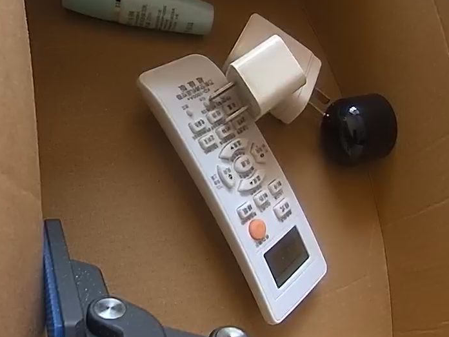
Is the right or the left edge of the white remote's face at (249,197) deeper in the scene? right
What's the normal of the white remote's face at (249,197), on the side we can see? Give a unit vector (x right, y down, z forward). x=0.53, y=-0.29, z=-0.80
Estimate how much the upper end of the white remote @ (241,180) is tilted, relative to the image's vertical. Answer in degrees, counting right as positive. -28
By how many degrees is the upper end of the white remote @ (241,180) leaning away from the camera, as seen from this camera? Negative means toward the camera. -5
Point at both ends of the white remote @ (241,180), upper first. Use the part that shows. (167,56) and (301,310)
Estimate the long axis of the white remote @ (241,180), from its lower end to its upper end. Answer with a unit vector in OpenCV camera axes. x=-0.51, y=-0.86, z=-0.02
